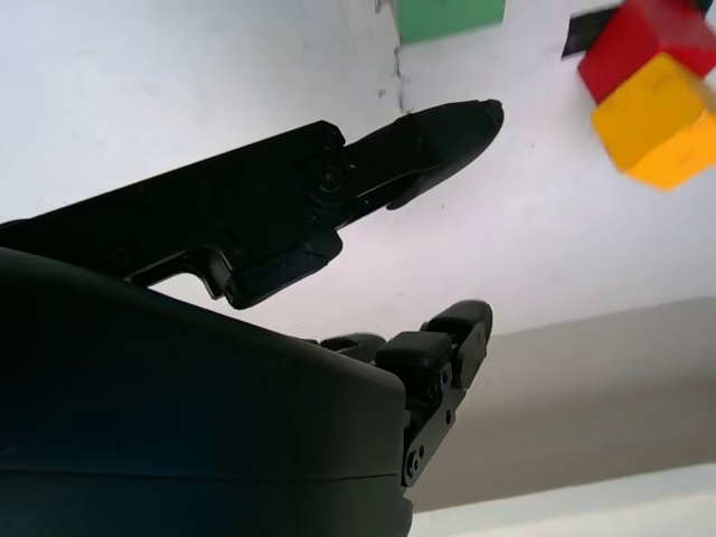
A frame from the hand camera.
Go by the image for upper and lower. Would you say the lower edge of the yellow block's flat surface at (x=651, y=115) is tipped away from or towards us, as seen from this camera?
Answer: towards
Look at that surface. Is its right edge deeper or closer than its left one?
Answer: closer
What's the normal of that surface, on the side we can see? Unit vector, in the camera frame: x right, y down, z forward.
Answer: [-0.87, -0.09, -0.48]
